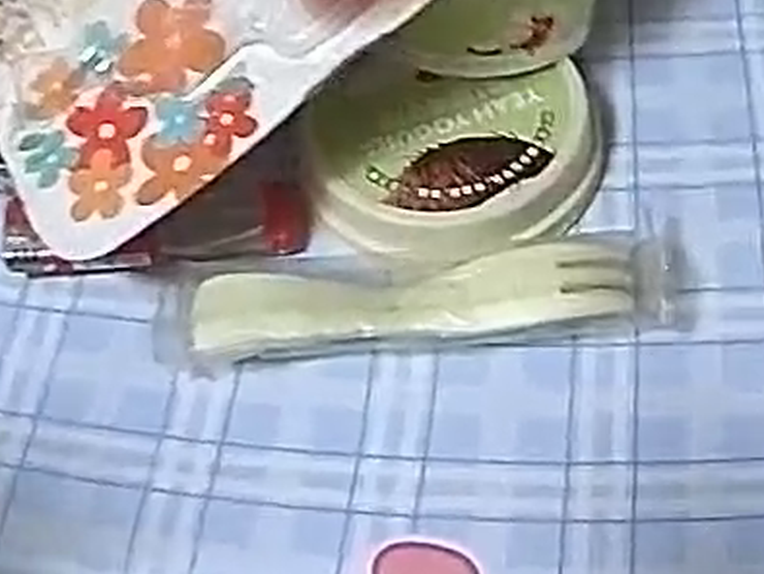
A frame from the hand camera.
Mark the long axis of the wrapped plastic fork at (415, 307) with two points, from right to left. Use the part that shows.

(651, 274) and (177, 327)

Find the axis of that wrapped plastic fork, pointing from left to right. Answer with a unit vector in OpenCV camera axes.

x=0.98, y=-0.11, z=-0.15

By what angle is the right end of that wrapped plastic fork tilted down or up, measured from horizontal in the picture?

Up by 6°

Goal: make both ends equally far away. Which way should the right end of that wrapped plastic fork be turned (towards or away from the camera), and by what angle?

Turn it away from the camera by 8°

